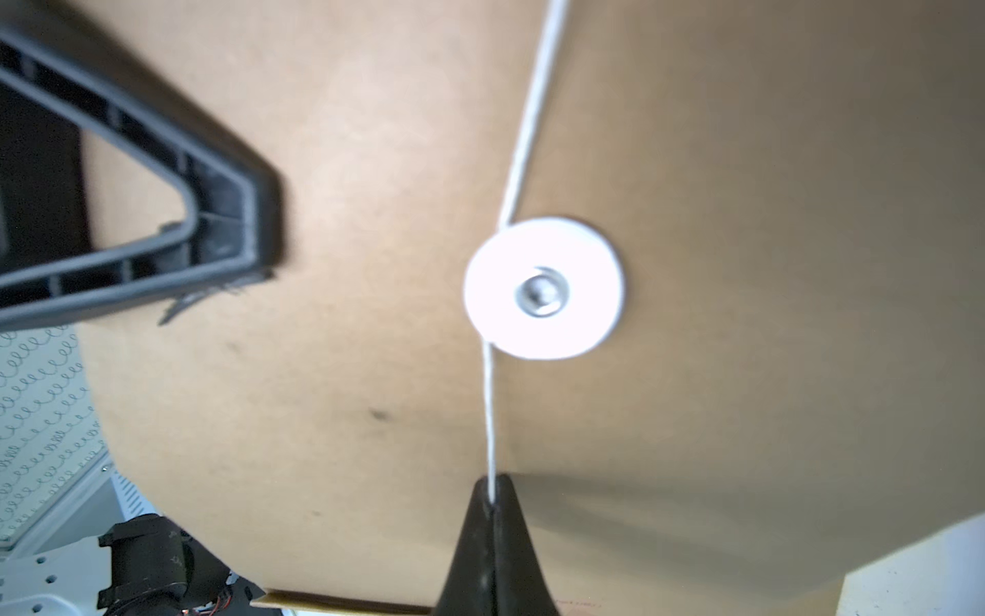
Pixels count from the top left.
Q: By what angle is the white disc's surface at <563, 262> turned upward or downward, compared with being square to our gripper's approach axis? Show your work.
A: Normal (right, down, forward): [-0.09, 0.42, -0.90]
Fingers: [0.00, -0.46, 0.89]
Result: 3° up
